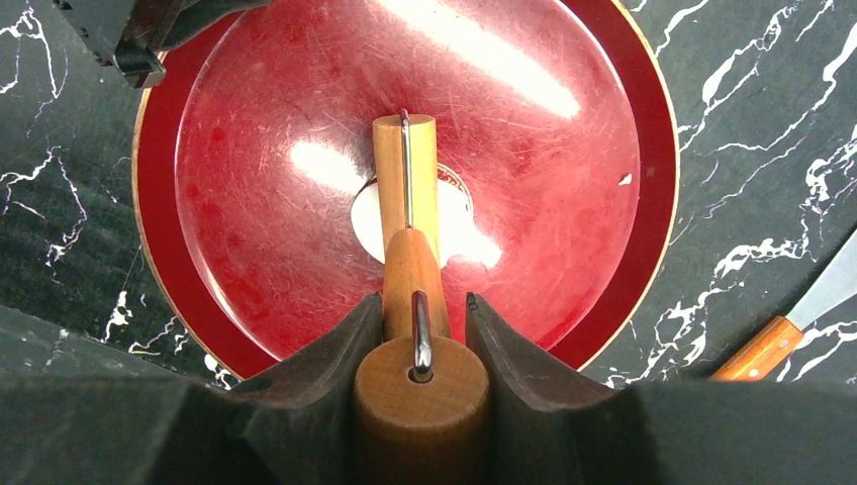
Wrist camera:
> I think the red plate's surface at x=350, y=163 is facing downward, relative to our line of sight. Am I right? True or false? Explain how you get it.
Normal (right, down, forward): (0.08, 0.38, -0.92)
Result: True
